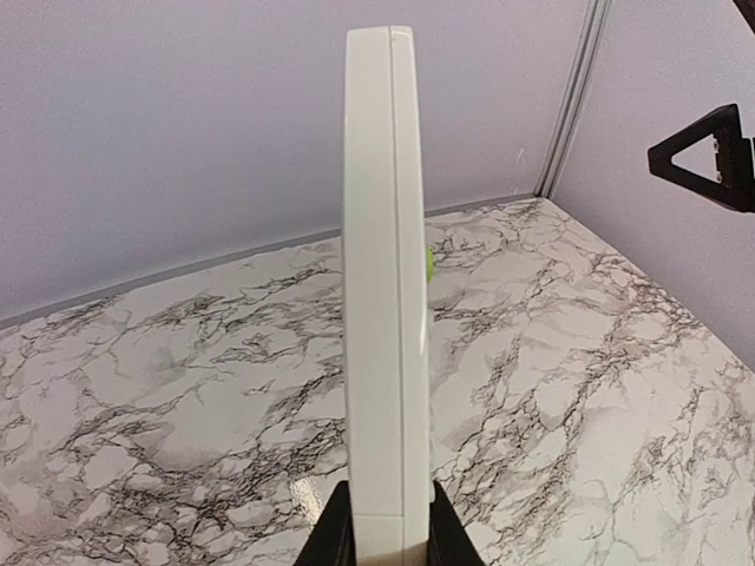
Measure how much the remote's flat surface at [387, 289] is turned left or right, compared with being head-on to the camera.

Right by 2°.

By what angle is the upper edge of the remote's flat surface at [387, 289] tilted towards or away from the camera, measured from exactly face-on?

Away from the camera by 5°.

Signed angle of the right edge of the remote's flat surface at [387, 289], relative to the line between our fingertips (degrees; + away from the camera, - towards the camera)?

3

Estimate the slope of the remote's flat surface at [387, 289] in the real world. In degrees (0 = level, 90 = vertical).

45°.

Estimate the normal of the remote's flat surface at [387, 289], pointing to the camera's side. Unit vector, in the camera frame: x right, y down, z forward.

(0.01, -0.10, -1.00)

